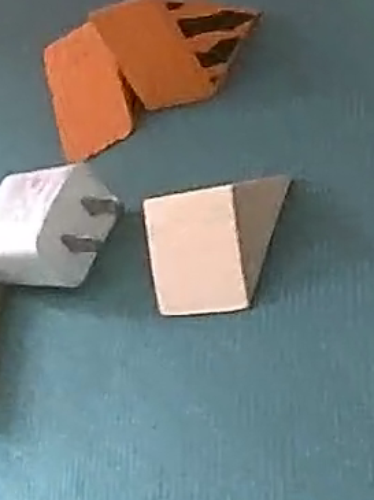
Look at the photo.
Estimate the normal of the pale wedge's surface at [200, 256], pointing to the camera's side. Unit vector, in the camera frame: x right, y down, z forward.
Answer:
(-0.65, 0.12, -0.75)
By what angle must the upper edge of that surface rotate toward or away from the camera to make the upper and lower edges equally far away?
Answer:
Turn it 10° away from the camera
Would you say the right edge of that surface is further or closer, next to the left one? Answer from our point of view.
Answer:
Closer
